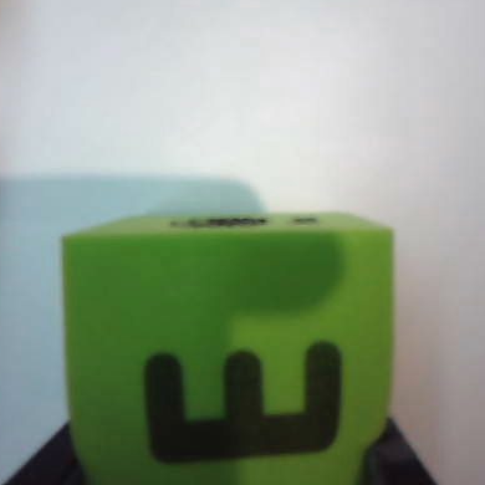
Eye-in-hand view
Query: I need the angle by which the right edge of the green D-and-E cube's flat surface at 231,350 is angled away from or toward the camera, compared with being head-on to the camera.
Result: Toward the camera by 2°
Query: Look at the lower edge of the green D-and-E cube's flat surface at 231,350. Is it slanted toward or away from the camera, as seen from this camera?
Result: Away from the camera
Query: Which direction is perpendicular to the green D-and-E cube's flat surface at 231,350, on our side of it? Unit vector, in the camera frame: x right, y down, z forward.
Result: [-0.01, 0.12, -0.99]
